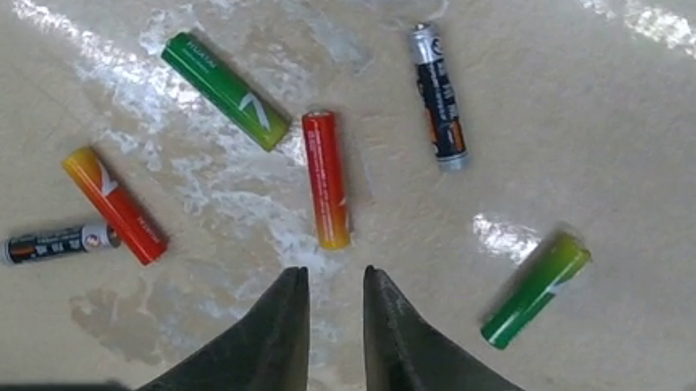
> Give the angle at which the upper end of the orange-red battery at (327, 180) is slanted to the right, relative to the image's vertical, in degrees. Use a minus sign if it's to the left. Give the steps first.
Ends: upper (318, 110); lower (336, 249)
Result: -7
